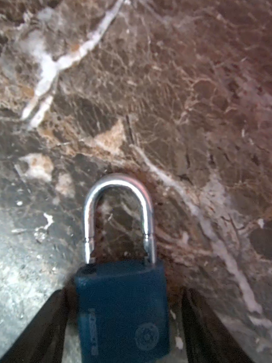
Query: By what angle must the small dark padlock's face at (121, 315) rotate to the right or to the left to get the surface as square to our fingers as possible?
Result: Turn it 3 deg left
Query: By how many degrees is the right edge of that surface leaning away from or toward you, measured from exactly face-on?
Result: 3 deg away
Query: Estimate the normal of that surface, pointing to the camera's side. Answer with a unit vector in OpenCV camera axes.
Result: x=0.12, y=0.03, z=-0.99
